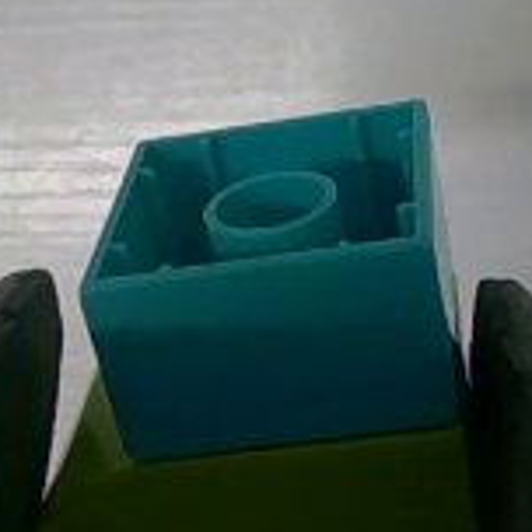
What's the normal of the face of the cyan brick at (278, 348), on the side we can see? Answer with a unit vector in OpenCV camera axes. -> [-0.03, 0.49, -0.87]
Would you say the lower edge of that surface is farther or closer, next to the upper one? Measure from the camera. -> farther
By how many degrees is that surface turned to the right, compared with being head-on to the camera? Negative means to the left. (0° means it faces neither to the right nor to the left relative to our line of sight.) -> -1
